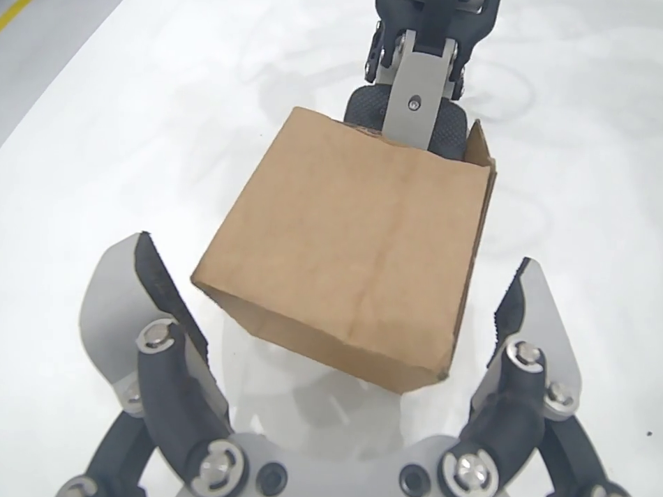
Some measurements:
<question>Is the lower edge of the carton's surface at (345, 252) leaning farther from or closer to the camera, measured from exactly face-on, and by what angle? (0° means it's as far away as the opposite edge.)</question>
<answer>Closer to the camera by 27°</answer>
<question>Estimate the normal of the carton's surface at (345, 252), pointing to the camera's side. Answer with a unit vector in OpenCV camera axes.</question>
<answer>[-0.01, -0.47, -0.88]</answer>
